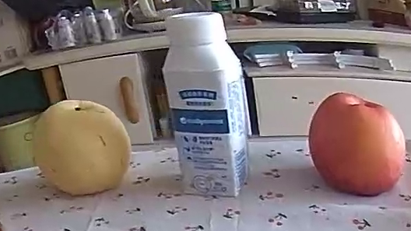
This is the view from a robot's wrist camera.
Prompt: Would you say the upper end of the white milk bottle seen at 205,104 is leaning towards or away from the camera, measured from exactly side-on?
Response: towards

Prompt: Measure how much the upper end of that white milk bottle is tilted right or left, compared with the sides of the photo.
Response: 10° left

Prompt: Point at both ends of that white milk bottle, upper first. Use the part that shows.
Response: 187,12 and 218,197

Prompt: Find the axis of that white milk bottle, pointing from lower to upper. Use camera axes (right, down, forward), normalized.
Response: x=-0.12, y=-0.97, z=-0.19

